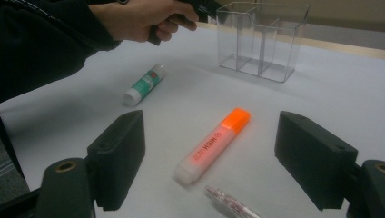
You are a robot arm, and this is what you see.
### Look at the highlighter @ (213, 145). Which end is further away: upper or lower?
The upper end

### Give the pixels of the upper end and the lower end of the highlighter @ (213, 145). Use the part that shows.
(246, 110) and (178, 181)

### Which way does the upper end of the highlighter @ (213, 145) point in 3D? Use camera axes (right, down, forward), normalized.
x=0.65, y=-0.52, z=0.55

